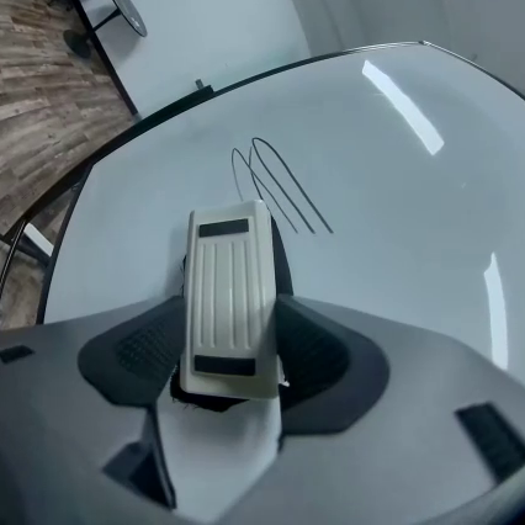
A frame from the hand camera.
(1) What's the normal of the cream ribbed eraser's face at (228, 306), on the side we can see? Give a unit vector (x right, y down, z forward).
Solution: x=-0.02, y=-0.17, z=-0.98
